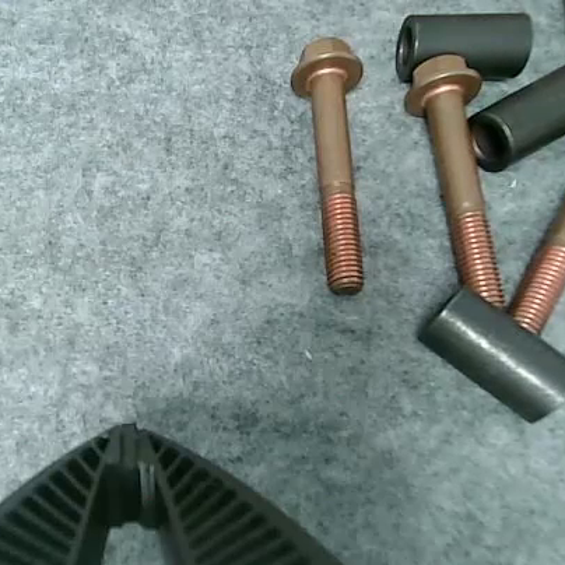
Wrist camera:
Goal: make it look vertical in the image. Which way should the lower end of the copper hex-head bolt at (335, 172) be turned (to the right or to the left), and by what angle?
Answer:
Turn it 5° left.
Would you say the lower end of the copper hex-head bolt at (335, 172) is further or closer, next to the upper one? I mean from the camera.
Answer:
Closer.
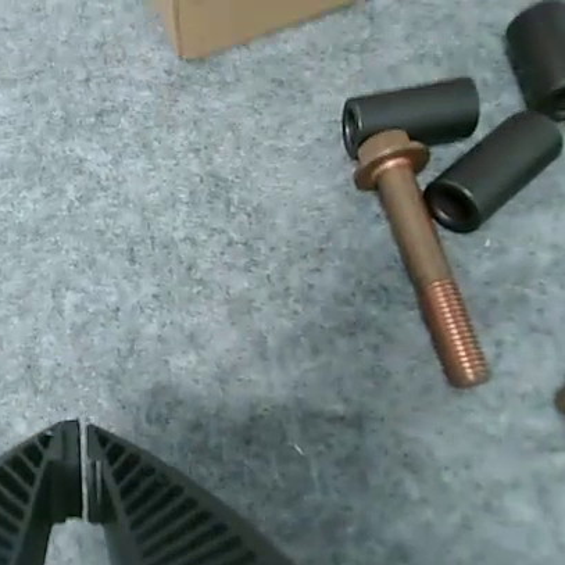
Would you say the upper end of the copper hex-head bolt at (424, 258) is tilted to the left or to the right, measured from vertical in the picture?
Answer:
Left.
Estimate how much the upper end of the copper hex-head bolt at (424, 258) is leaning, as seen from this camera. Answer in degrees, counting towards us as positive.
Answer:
-21
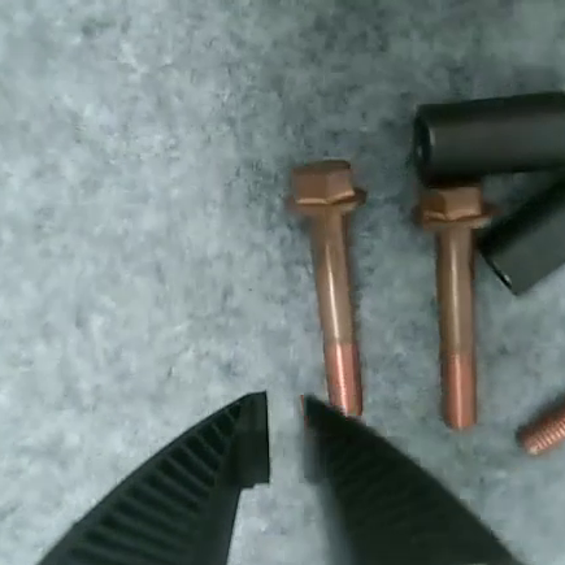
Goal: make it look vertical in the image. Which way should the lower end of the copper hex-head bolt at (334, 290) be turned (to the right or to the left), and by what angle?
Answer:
Turn it 6° left.
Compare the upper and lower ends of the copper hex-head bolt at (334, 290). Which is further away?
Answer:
Lower.
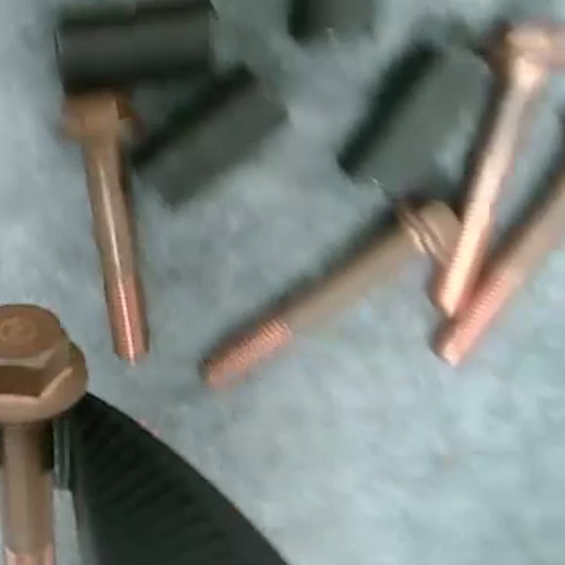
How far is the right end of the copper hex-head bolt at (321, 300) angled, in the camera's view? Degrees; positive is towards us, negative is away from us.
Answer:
3
